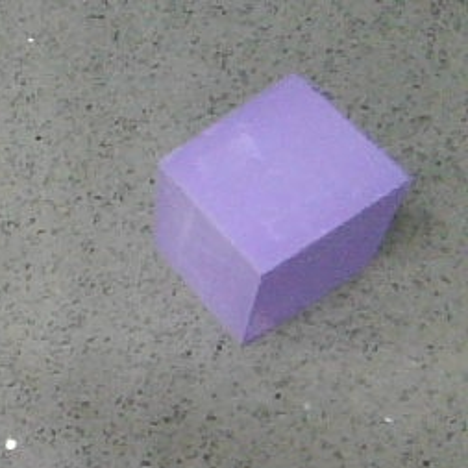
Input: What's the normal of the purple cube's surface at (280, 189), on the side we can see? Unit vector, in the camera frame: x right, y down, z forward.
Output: (0.09, -0.51, -0.86)
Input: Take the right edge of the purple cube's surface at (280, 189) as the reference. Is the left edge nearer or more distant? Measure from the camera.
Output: nearer
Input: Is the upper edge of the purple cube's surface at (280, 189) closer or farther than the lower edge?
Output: farther
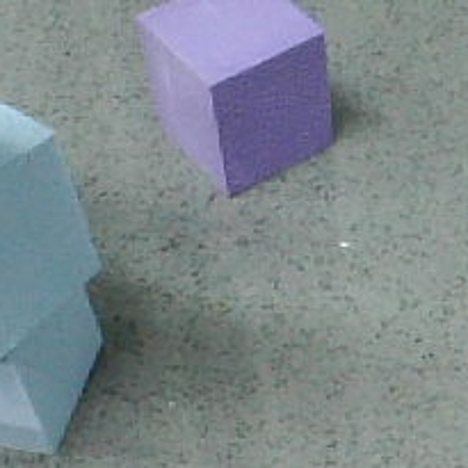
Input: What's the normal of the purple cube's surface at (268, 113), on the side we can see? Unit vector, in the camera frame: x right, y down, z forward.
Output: (0.55, 0.52, -0.65)
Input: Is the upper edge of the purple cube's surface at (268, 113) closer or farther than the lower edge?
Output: closer
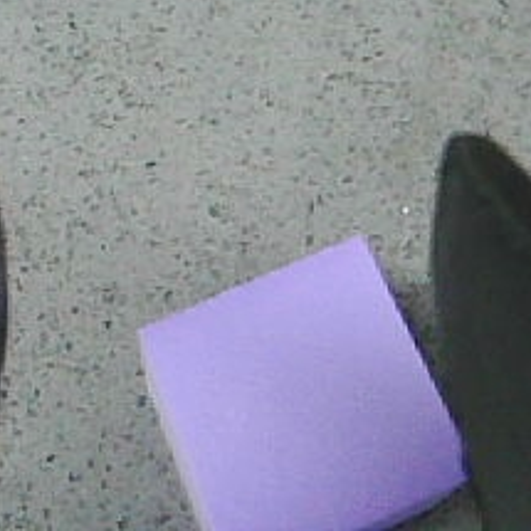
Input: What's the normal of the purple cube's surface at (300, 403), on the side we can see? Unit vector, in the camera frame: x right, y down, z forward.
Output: (0.06, -0.26, -0.96)
